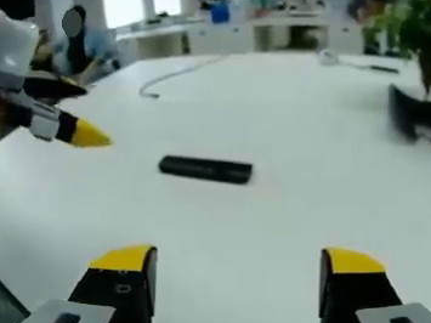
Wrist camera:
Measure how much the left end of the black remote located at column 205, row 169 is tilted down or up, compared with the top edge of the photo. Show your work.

Ends: left column 158, row 163; right column 251, row 174
Result: 7° up

